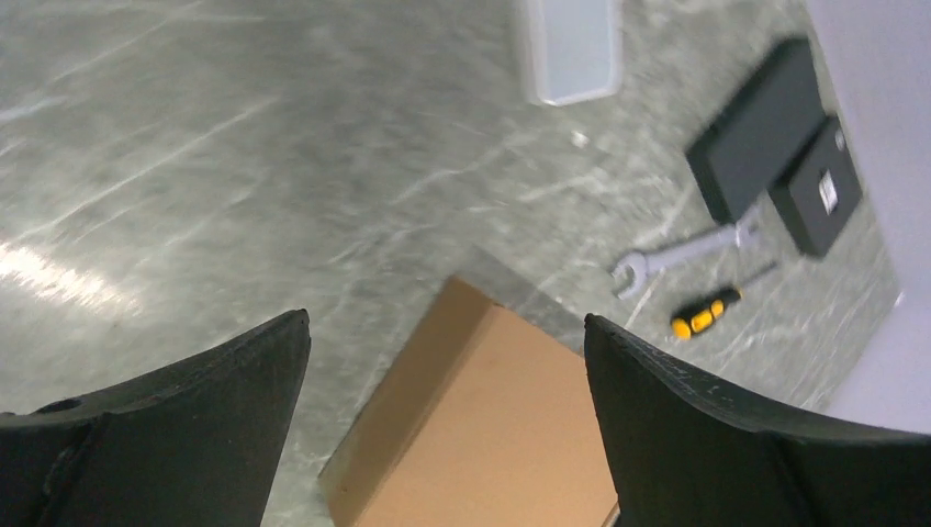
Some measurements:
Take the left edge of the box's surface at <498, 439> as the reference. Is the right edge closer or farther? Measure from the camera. Farther.
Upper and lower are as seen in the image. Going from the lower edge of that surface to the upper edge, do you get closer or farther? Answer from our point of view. Closer.
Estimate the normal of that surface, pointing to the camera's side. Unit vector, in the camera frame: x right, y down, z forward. (0.48, 0.30, -0.82)
